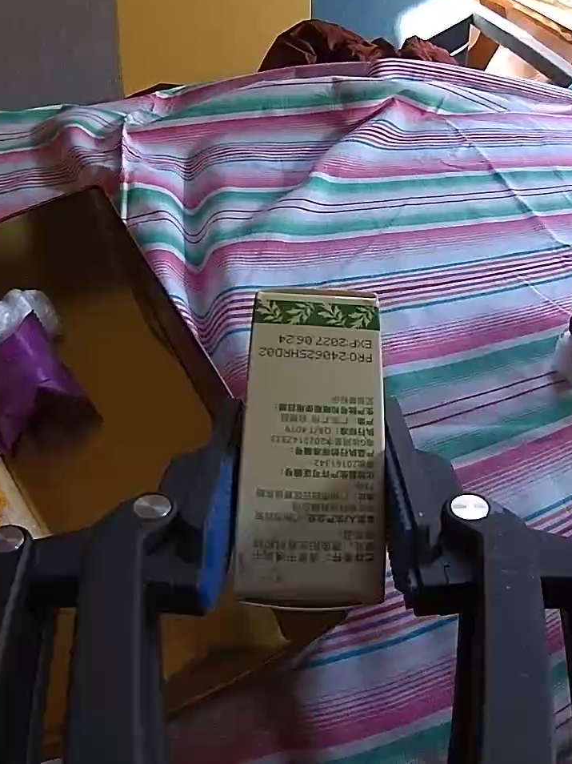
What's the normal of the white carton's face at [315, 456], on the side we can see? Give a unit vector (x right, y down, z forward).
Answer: x=0.00, y=-0.36, z=-0.93
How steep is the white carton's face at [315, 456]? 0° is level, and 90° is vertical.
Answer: 12°
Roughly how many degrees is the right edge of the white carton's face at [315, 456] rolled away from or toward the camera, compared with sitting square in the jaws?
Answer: away by 1°
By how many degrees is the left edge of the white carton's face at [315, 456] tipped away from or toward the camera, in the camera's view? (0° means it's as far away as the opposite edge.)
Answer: toward by 3°
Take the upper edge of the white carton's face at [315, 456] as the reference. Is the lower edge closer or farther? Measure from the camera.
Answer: closer
